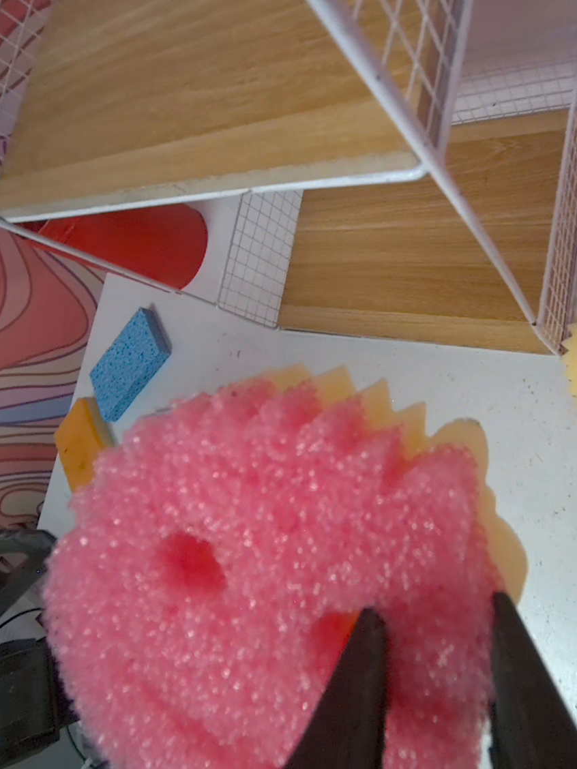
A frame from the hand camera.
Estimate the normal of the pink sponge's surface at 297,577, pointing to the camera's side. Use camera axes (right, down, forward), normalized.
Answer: x=-0.55, y=0.12, z=-0.83
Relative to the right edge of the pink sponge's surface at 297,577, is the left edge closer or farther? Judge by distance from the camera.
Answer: Farther
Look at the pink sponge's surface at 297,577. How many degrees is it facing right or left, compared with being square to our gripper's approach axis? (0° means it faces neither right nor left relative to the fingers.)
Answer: 18° left
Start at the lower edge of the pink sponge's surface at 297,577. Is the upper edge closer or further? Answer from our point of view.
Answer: Closer
